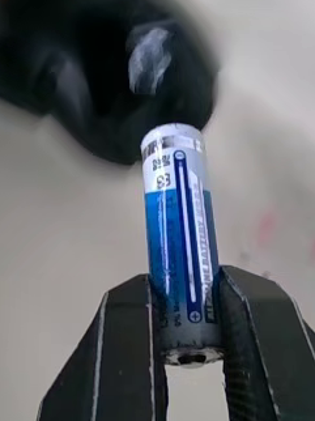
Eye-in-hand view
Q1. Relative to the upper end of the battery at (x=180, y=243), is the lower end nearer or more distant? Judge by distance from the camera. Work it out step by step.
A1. Ends: lower (x=192, y=362); upper (x=168, y=124)
Axis, upper to lower (right, down, forward): x=0.07, y=0.83, z=-0.55
Result: nearer

